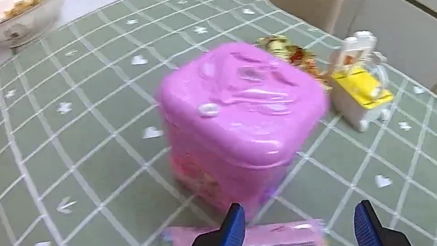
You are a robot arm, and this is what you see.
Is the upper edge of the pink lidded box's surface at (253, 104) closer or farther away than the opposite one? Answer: Farther away.
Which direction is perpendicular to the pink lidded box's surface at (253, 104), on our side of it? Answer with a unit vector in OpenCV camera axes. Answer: [0.06, -0.62, -0.78]
